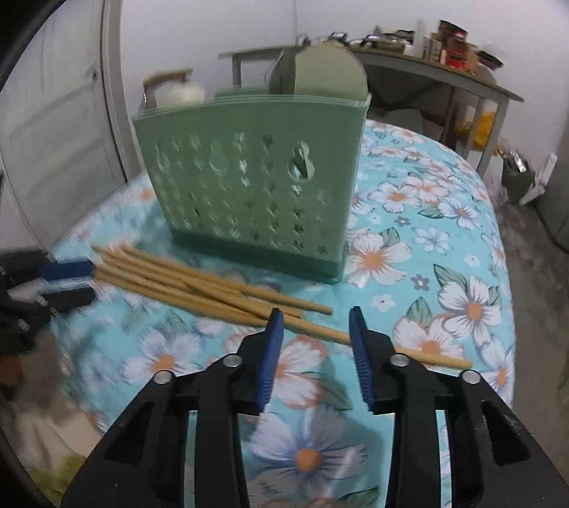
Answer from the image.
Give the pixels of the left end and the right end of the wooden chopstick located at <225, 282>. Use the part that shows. <121, 246> and <332, 311>
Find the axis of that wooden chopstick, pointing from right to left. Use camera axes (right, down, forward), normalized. (-0.94, -0.21, 0.26)
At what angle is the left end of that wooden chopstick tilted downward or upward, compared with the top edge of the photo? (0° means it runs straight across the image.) 17 degrees up
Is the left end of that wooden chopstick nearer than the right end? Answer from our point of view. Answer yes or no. no
